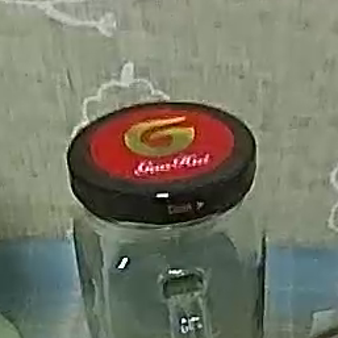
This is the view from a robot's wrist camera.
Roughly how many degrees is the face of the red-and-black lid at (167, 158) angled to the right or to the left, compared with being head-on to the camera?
6 degrees left.
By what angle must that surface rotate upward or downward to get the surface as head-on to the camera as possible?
Turn it 57 degrees down.
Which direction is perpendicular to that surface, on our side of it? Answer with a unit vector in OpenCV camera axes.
(-0.06, -0.83, -0.55)
